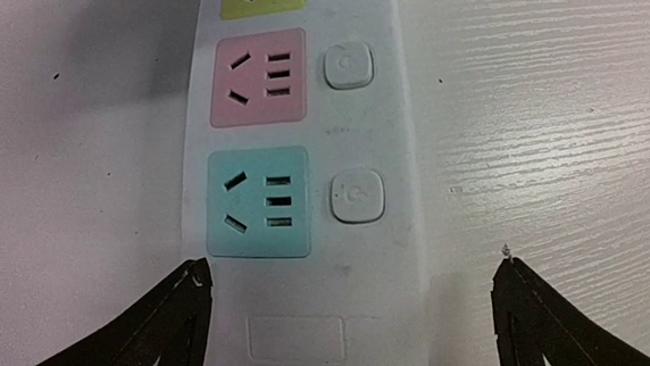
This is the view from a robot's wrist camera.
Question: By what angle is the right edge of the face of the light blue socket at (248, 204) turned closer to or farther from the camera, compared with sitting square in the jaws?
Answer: closer by 8°

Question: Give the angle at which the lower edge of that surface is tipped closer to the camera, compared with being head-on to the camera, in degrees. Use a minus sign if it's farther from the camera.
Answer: 6

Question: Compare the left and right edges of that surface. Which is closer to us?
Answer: right

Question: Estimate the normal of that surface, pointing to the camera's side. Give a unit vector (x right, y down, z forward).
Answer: x=-0.20, y=-0.14, z=-0.97

